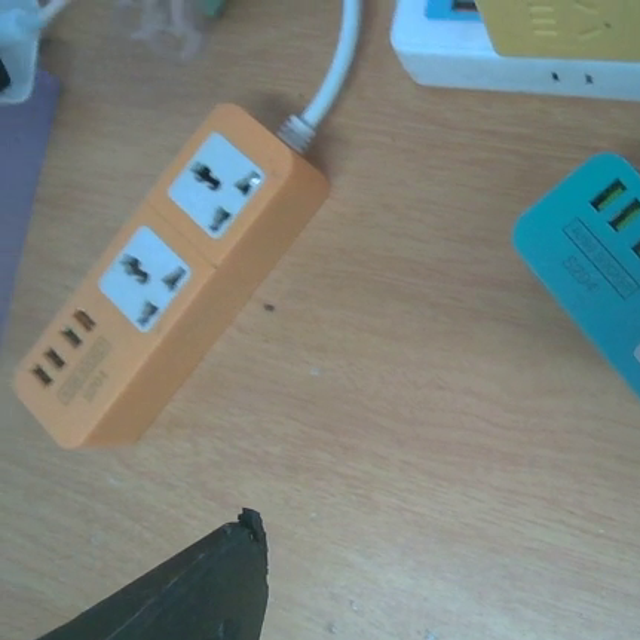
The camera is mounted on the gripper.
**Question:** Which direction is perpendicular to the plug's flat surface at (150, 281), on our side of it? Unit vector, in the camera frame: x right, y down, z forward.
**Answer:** (-0.46, -0.14, -0.88)

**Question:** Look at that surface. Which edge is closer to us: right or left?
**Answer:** right

